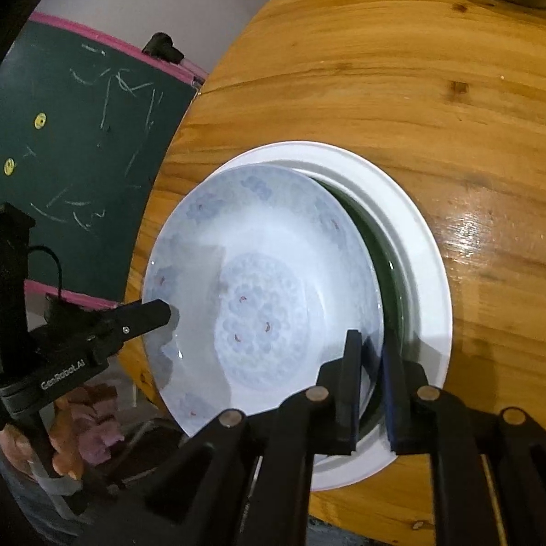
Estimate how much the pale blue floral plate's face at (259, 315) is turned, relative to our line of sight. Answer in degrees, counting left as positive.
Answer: 37
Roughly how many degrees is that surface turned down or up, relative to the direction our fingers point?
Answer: 20° up
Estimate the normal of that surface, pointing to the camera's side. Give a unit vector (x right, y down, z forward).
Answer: [-0.56, -0.06, -0.83]
